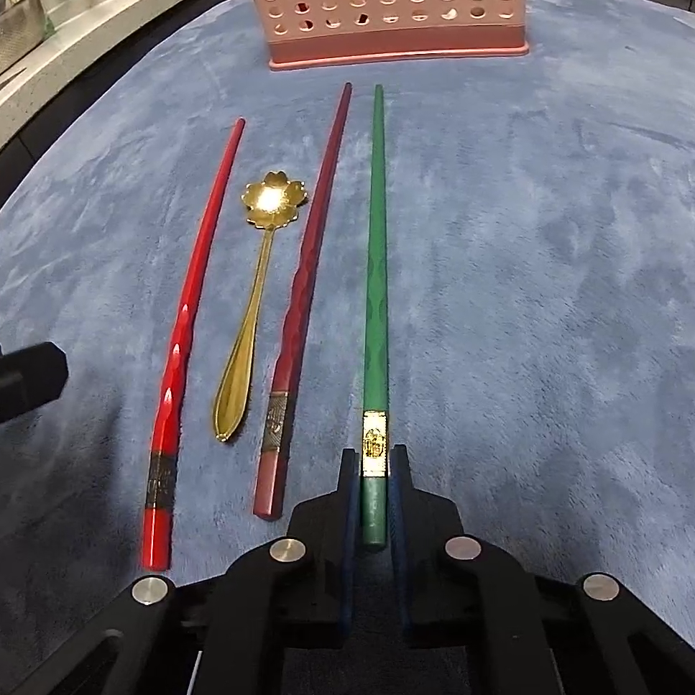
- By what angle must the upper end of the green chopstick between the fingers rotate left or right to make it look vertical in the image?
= 0 deg
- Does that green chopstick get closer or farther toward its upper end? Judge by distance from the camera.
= Farther
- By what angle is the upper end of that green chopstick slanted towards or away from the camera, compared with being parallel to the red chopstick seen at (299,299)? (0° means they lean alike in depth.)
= 0 deg
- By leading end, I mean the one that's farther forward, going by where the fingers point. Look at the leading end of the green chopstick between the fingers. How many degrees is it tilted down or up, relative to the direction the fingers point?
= Up by 46 deg
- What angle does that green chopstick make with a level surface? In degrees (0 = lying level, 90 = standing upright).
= 1 deg
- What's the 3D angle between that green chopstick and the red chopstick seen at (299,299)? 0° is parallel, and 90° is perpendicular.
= 3 deg
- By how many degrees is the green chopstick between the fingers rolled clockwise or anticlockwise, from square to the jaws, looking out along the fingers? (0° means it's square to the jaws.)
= Clockwise by 1 deg
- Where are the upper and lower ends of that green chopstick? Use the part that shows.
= (378,85) and (375,548)
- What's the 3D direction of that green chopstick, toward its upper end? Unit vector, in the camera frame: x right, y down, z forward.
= x=0.04, y=-0.87, z=0.50
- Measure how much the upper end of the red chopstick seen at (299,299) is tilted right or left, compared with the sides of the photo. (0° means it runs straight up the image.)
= Right by 11 deg
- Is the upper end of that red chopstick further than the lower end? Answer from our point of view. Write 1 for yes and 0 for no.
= 1
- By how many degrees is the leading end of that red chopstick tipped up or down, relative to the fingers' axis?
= Up by 46 deg
